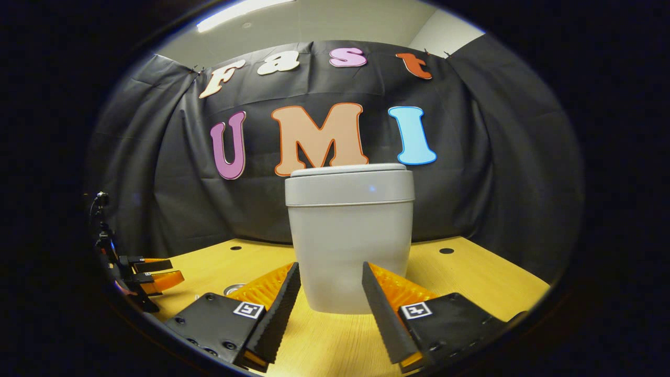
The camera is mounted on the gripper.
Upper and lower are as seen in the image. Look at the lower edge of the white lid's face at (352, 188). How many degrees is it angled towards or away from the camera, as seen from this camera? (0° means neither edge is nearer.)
2° away
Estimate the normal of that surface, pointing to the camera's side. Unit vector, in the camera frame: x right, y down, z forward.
(-0.13, 0.03, -0.99)
